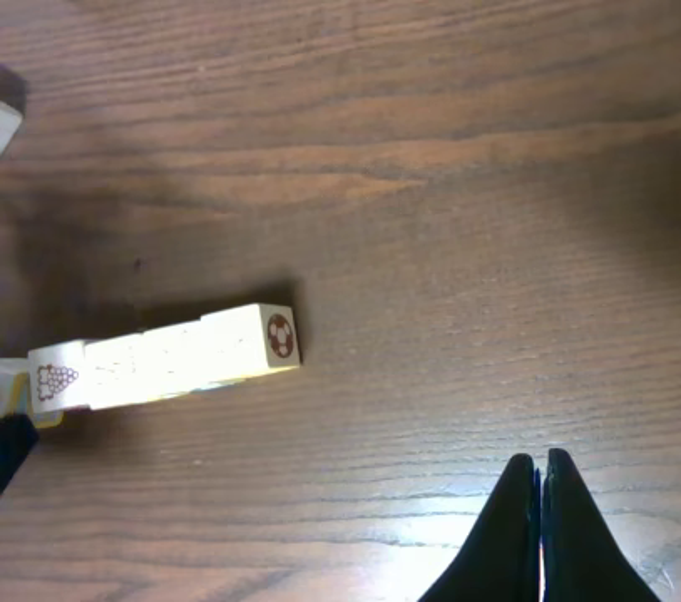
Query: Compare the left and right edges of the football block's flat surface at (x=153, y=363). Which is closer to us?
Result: The right edge.
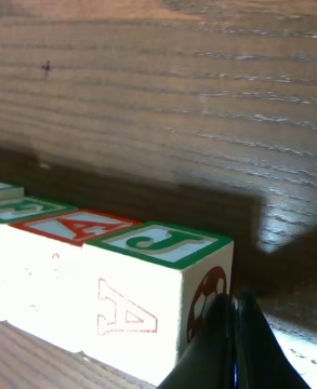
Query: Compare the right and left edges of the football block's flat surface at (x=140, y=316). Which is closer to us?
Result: The right edge.
